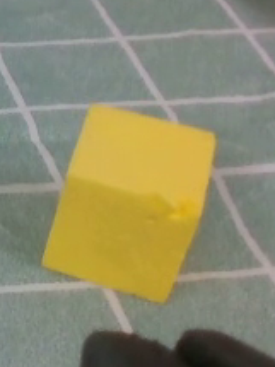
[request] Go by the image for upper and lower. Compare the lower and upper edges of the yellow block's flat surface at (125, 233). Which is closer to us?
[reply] upper
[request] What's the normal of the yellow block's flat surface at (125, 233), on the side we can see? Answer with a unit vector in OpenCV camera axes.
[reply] x=-0.15, y=0.57, z=-0.81
